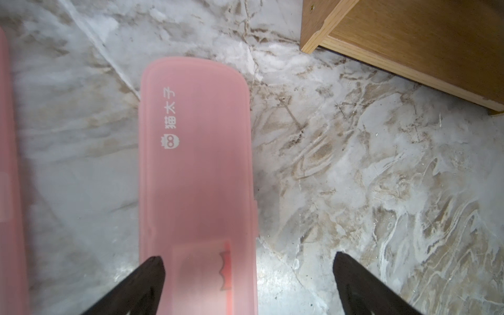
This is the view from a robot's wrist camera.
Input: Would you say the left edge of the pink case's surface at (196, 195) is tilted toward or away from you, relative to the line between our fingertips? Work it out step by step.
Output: Normal (right, down, forward): x=0.32, y=-0.09, z=-0.94
Line between the fingertips: x=1.00, y=0.00, z=0.02
Result: Toward
